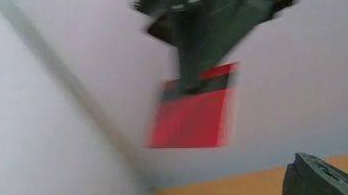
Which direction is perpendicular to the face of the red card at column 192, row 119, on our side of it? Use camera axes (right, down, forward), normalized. (-0.68, -0.40, -0.62)
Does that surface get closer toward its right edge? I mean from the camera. yes
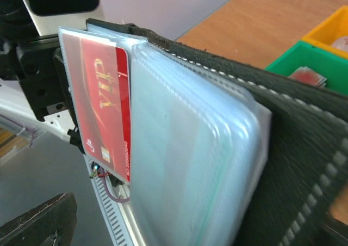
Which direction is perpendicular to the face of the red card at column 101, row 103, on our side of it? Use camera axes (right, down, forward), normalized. (-0.61, 0.37, -0.70)
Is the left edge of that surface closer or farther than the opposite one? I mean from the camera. farther
